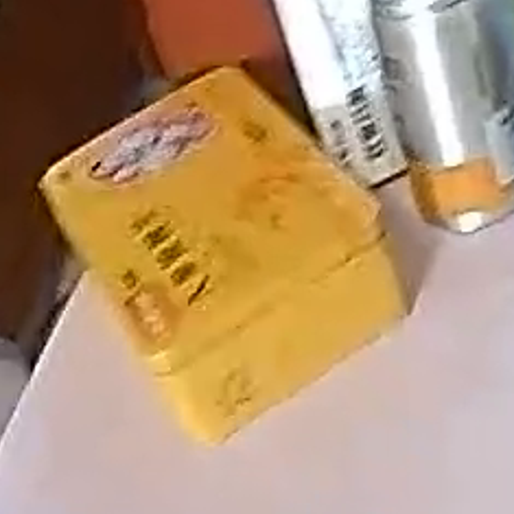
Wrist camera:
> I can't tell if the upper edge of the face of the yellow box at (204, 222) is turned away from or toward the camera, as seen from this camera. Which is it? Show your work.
Normal (right, down, forward): x=-0.34, y=-0.77, z=-0.54
Result: Away
